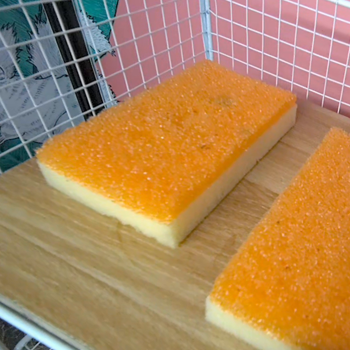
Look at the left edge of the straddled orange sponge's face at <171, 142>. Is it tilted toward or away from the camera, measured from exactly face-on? Away.
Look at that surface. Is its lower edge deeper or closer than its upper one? Closer.
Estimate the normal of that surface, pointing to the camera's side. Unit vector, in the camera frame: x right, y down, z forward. (-0.12, -0.76, -0.64)
